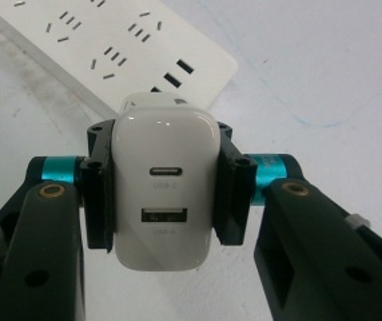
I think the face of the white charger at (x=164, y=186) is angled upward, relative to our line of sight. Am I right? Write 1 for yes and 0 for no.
0

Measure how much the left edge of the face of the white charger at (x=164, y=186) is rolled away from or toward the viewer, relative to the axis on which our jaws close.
away by 1°

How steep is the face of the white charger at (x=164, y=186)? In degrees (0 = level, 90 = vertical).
26°

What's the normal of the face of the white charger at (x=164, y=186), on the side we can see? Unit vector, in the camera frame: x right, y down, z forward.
[0.17, 0.21, -0.96]

